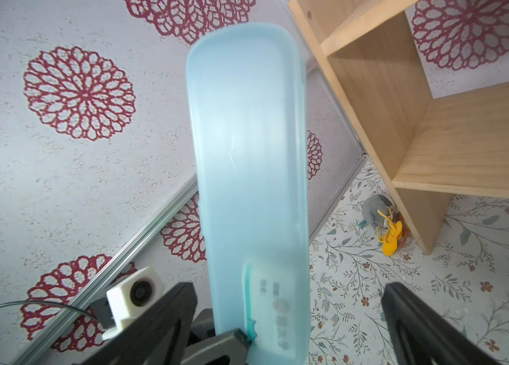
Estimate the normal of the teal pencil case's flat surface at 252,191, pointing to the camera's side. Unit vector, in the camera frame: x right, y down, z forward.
(-0.41, 0.19, -0.89)
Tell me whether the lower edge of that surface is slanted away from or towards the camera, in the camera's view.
Away from the camera.
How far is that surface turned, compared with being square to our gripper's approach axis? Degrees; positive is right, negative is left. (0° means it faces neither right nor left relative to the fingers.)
-15
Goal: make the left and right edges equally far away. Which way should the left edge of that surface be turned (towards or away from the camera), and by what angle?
Turn it 25° towards the camera.
